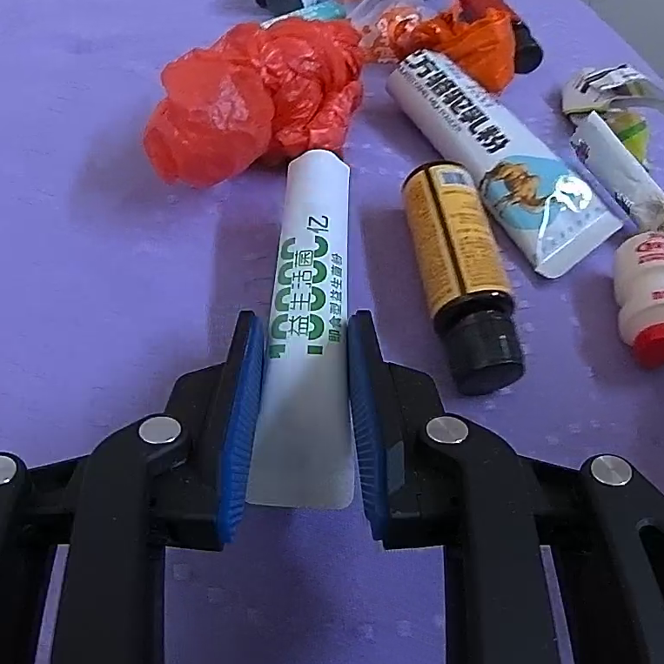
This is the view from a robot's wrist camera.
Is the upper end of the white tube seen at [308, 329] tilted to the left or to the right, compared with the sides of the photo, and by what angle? 2 degrees right
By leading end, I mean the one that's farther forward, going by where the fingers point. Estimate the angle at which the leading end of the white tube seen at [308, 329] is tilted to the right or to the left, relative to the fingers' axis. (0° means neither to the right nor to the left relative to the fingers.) 2 degrees right
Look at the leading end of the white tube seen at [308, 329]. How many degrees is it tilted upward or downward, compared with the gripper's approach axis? 35 degrees up
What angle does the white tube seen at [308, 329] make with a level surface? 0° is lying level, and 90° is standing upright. 6 degrees
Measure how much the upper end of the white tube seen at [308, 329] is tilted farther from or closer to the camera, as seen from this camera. 28 degrees farther
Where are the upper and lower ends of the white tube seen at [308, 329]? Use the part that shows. [314, 150] and [302, 507]
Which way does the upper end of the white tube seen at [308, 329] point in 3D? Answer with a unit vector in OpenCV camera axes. x=0.01, y=-0.91, z=0.42
